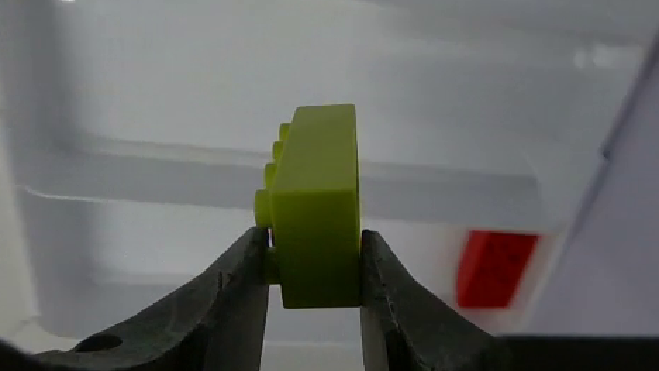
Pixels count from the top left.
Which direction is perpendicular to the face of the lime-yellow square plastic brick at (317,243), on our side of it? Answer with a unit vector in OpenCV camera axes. (-0.03, 0.43, -0.90)
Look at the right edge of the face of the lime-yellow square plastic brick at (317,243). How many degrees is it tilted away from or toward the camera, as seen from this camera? toward by 3 degrees
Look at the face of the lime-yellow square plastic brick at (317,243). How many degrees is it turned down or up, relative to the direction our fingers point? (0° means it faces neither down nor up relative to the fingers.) up by 26 degrees
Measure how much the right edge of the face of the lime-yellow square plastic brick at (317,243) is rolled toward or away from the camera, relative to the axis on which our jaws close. toward by 1 degree
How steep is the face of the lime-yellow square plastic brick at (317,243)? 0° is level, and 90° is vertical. 11 degrees
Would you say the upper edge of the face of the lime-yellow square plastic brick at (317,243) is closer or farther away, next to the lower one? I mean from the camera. closer
